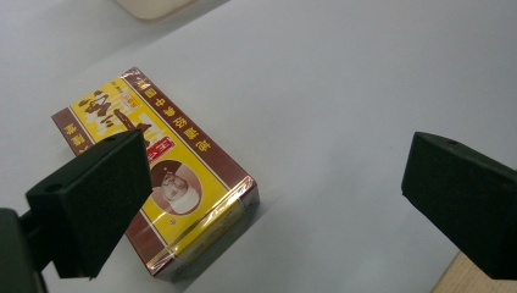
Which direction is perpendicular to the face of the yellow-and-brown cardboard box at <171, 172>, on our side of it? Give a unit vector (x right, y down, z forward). [-0.07, -0.52, -0.85]
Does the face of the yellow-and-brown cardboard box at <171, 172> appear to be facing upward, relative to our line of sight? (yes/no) yes
